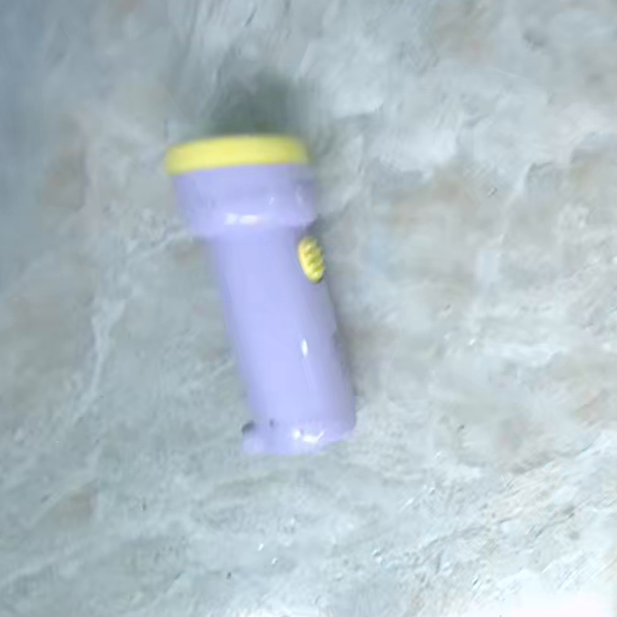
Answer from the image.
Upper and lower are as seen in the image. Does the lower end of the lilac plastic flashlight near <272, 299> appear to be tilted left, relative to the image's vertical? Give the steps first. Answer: Ends: lower <316, 450>; upper <226, 137>
Result: No.
